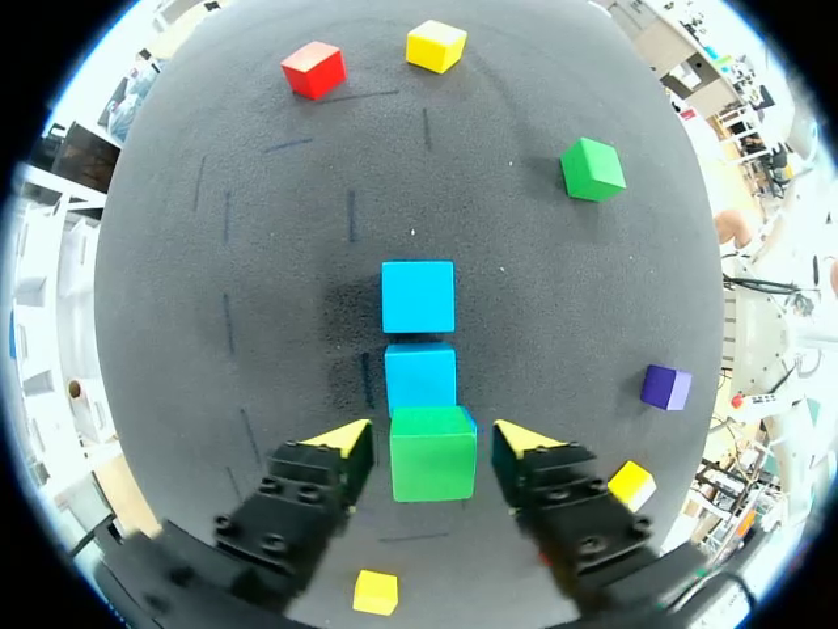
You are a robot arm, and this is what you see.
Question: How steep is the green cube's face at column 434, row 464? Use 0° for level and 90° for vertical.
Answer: 1 deg

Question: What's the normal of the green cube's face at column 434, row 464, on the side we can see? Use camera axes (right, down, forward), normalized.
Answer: (0.05, 0.00, -1.00)

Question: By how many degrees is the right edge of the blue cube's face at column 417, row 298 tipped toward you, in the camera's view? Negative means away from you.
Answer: -4

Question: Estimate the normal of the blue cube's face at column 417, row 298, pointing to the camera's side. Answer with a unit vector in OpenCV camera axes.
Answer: (0.07, 0.01, -1.00)

